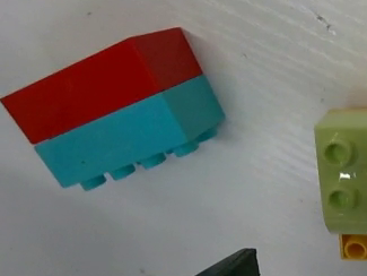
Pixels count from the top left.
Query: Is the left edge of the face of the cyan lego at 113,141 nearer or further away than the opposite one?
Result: further away
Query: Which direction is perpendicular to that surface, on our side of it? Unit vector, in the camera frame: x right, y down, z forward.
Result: x=-0.48, y=0.34, z=-0.81
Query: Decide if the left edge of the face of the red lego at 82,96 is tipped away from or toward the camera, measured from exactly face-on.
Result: away
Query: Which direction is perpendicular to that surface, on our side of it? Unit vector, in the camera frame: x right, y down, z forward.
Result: x=-0.50, y=0.30, z=-0.82
